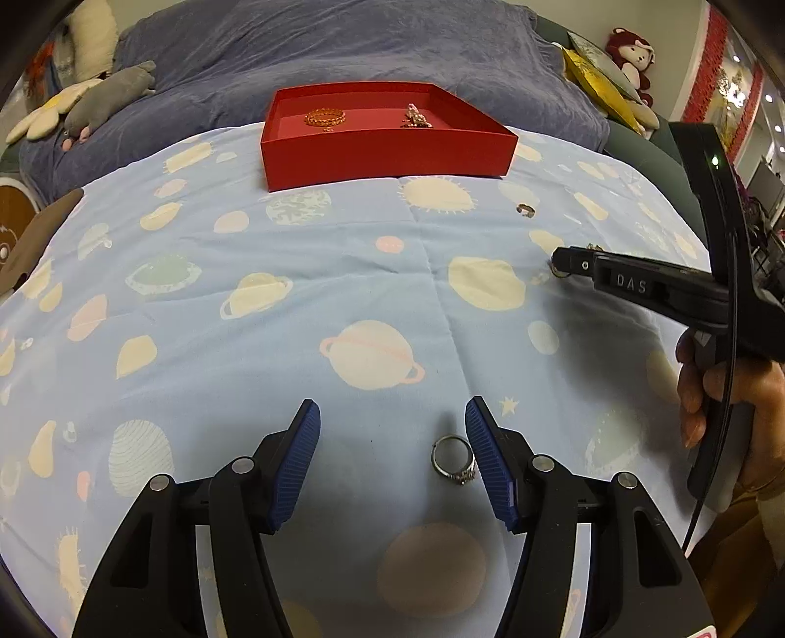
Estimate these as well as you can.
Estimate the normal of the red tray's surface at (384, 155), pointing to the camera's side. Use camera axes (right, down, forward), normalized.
(0.26, 0.81, -0.53)
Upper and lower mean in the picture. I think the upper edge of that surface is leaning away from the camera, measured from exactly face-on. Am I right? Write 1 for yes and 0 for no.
0
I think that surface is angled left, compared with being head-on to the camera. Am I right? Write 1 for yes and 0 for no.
0
